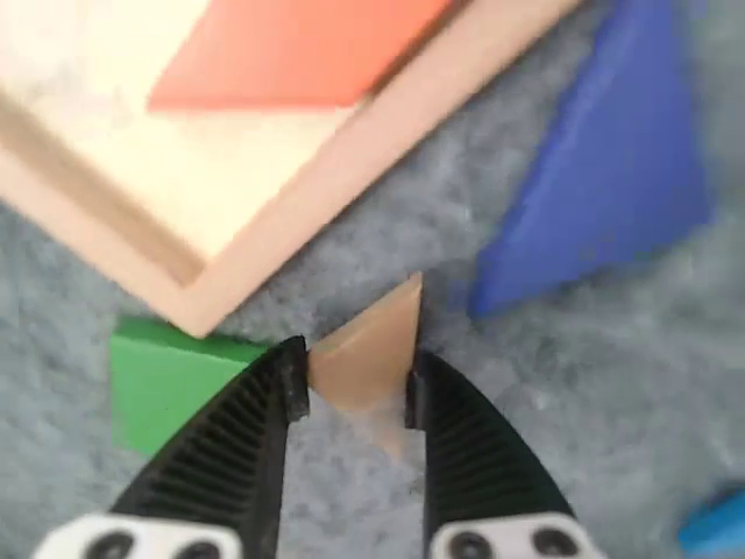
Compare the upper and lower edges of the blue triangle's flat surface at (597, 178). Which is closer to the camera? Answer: Upper.
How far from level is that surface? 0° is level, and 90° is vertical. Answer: 3°.
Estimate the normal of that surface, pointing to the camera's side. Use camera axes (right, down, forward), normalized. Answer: (0.02, 0.51, -0.86)
